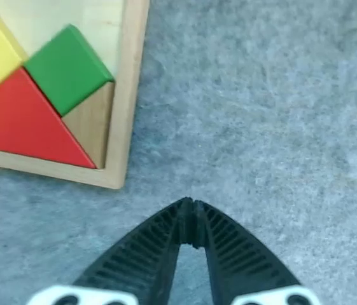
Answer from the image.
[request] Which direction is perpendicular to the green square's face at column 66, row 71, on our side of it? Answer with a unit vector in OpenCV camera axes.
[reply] (-0.17, 0.13, -0.98)
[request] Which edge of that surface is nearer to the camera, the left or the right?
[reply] the right edge
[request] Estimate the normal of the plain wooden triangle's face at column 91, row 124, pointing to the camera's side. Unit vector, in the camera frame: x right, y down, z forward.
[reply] (-0.14, 0.15, -0.98)
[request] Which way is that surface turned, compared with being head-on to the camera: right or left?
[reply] left
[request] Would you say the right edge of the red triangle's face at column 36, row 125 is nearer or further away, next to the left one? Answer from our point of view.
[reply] nearer
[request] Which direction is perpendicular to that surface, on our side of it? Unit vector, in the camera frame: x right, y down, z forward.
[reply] (-0.21, 0.14, -0.97)
